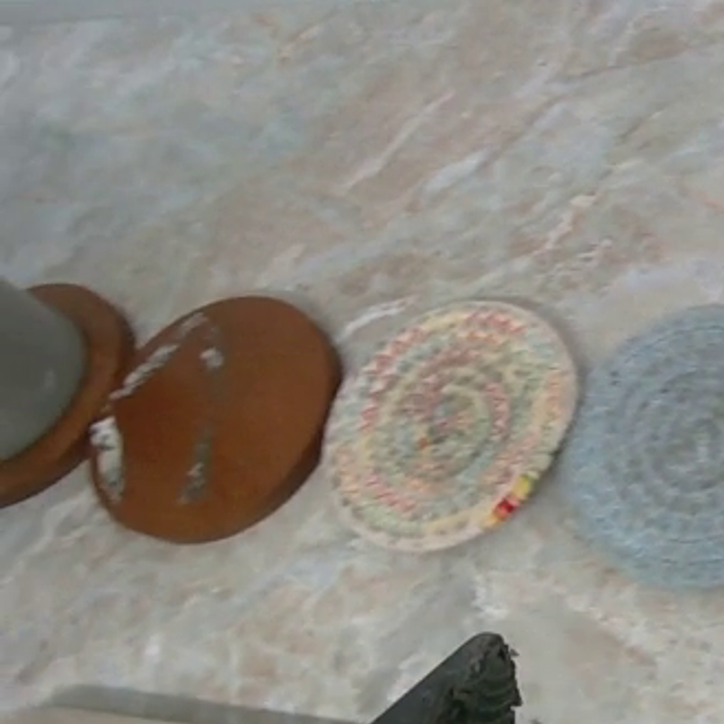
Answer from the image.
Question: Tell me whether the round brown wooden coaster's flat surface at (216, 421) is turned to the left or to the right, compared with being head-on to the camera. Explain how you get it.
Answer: Normal (right, down, forward): x=-0.49, y=-0.45, z=-0.74
Result: to the left

